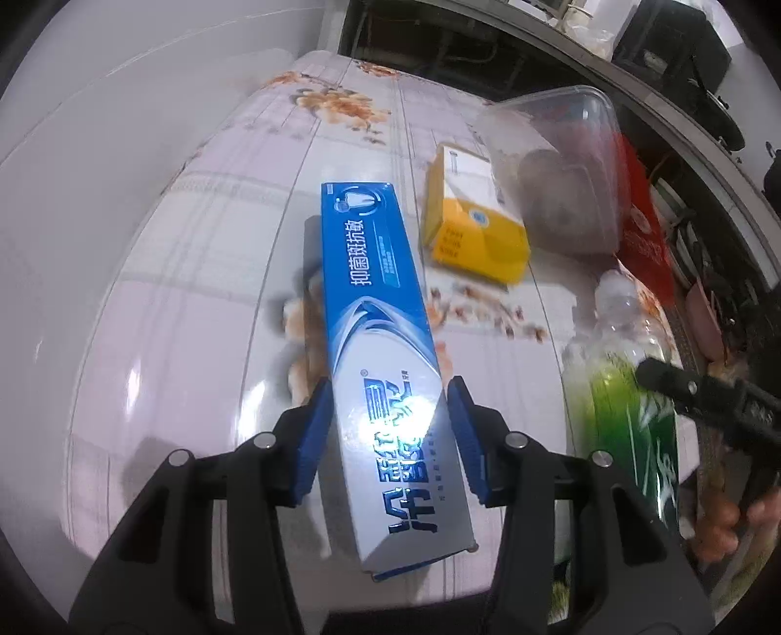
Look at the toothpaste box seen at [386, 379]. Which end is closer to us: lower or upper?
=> the lower end
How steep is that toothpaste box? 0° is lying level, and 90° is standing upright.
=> 1°
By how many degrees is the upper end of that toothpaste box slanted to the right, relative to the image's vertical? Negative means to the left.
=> -10
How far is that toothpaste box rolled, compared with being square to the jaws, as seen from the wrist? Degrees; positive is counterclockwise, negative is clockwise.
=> 14
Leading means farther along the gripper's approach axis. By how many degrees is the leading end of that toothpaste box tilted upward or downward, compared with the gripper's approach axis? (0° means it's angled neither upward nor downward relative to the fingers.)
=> upward by 45°
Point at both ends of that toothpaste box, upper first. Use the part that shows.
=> [353, 179] and [424, 574]
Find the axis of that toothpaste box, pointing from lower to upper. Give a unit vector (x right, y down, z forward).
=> [-0.17, -0.87, 0.46]
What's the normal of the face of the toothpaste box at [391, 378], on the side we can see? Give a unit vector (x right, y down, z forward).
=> [0.14, -0.49, -0.86]
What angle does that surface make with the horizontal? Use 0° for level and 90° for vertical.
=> 10°
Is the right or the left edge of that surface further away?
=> the right edge
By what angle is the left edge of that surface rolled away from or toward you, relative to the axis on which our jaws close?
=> toward me by 7°
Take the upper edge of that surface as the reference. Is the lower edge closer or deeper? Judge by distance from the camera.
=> closer
